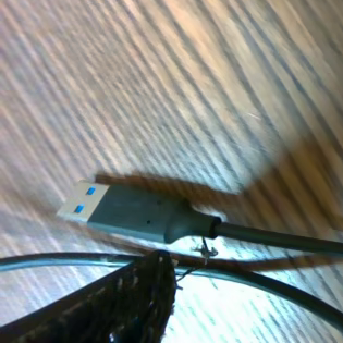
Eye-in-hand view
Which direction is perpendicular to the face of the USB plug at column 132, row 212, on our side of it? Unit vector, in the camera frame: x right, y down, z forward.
[-0.55, -0.29, -0.78]

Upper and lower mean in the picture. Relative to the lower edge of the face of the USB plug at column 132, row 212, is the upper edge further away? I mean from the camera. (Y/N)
Y

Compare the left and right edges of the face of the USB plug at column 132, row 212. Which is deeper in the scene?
Left

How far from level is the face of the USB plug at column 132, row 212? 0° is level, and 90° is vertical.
31 degrees

